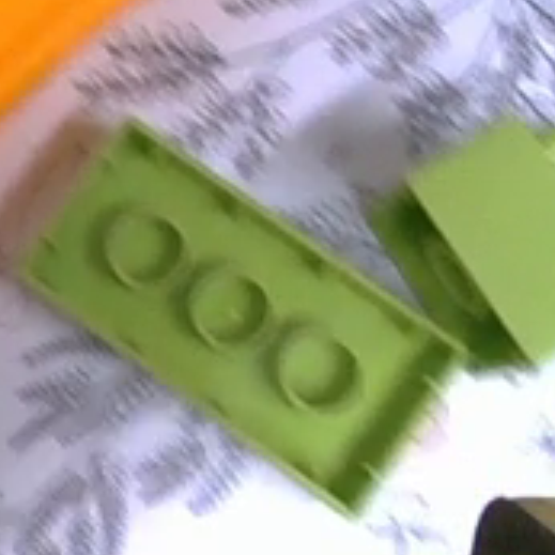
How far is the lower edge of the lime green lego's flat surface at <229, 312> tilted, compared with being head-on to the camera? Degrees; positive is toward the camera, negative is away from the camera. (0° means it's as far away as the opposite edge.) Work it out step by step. Normal (right, down, forward): (0.12, -0.11, -0.99)
Result: 5
